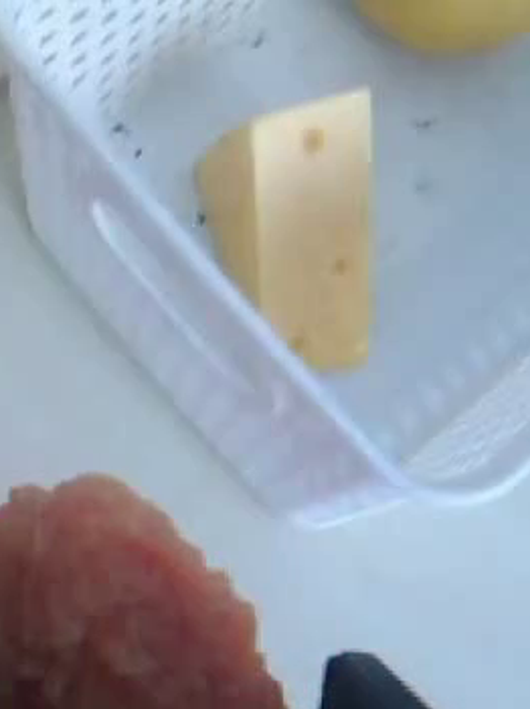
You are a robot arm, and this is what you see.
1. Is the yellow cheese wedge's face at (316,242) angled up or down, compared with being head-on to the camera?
Down.
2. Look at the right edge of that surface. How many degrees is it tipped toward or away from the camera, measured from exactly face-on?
Away from the camera by 24 deg.
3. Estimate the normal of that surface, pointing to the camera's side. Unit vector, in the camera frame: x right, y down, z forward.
(0.36, 0.27, -0.89)
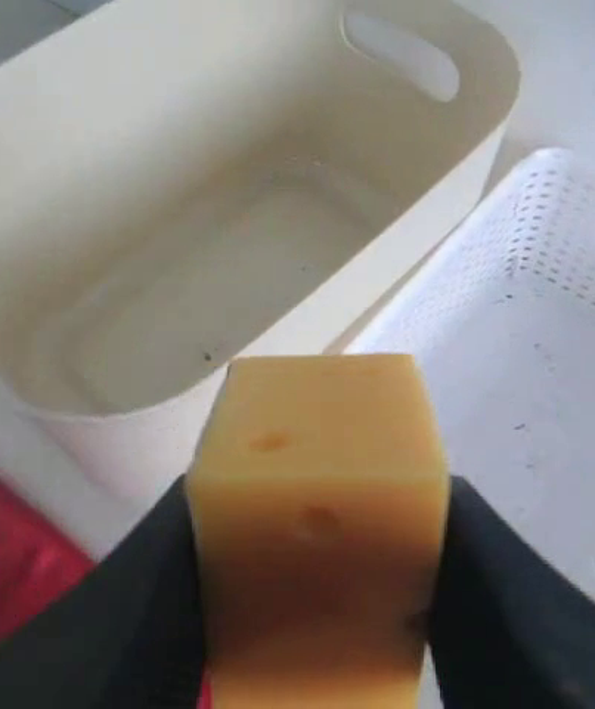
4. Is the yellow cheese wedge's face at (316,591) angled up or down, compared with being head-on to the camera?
Down.
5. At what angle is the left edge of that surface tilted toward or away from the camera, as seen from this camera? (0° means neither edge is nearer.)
Toward the camera by 4 deg.
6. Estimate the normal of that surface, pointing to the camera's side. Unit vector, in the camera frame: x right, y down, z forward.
(0.02, 0.52, -0.85)
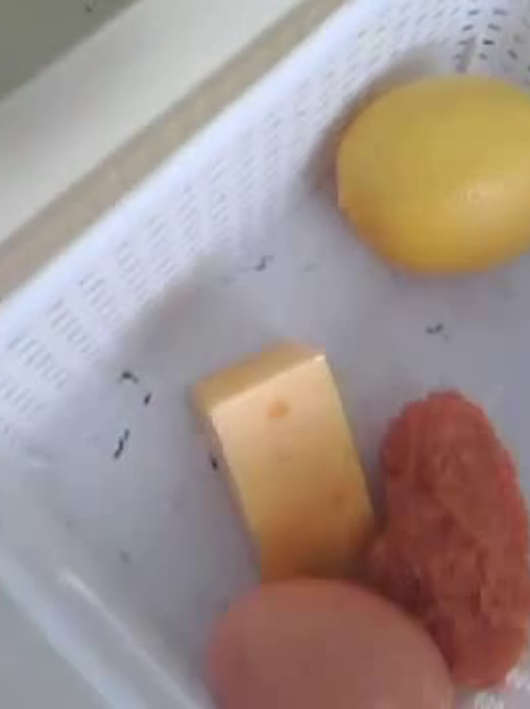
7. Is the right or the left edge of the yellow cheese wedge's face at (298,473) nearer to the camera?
The left edge.
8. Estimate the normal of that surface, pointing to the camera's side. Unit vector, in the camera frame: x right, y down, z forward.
(0.26, 0.33, -0.91)
